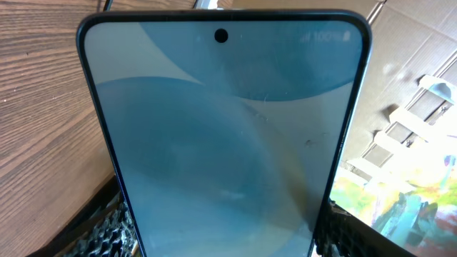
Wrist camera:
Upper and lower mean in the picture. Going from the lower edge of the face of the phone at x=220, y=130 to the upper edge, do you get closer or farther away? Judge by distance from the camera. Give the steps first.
Normal (right, down, forward): (-0.01, 0.46, -0.89)
Result: Closer
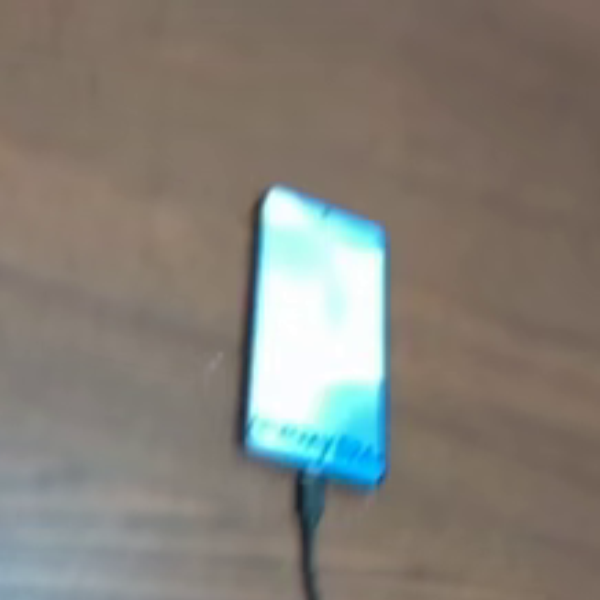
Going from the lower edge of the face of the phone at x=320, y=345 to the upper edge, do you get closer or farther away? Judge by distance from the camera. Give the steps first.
Normal (right, down, forward): (0.51, -0.52, -0.68)
Result: Farther away
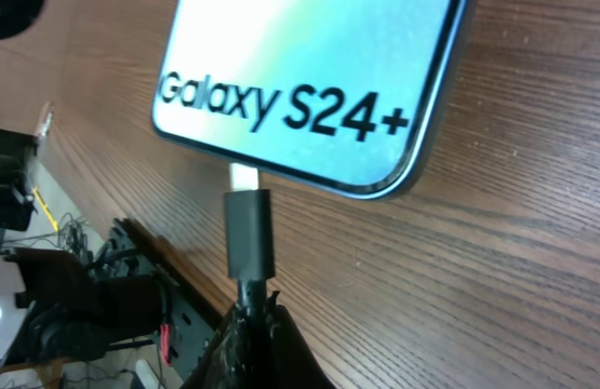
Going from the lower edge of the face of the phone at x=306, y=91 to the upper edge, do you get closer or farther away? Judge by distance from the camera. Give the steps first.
Normal (right, down, forward): (-0.50, -0.10, -0.86)
Result: Farther away
